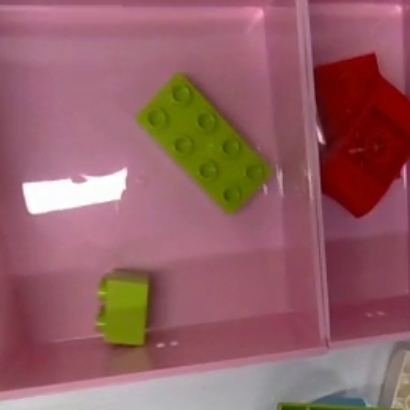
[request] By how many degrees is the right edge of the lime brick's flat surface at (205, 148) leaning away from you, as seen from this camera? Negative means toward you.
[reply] 4
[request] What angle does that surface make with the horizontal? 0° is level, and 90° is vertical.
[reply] 1 degree
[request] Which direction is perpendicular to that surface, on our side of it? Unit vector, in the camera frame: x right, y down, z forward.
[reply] [0.07, 0.06, -1.00]
